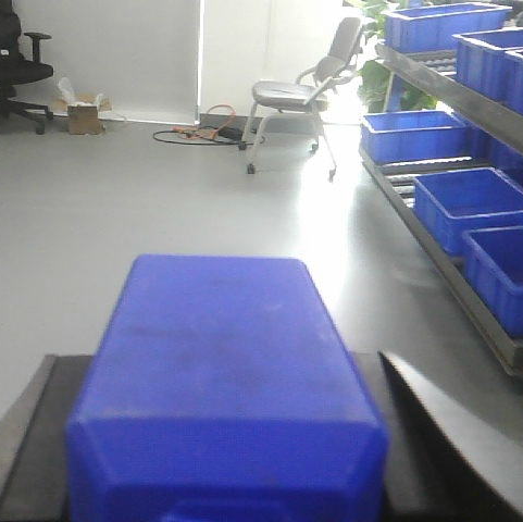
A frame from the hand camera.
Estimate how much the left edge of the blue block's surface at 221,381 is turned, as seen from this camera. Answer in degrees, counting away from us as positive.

-1

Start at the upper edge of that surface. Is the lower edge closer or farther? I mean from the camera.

closer

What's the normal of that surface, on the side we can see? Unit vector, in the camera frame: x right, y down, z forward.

(0.05, -0.91, -0.42)

